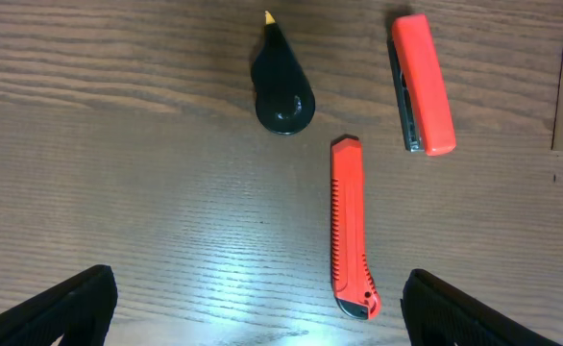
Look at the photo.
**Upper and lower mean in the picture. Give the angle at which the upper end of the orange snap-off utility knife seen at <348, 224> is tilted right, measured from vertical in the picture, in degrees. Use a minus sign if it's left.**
-3

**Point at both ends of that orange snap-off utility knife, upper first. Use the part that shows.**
<344, 138> and <352, 318>

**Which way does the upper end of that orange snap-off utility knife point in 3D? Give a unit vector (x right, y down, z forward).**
(-0.05, -1.00, -0.01)

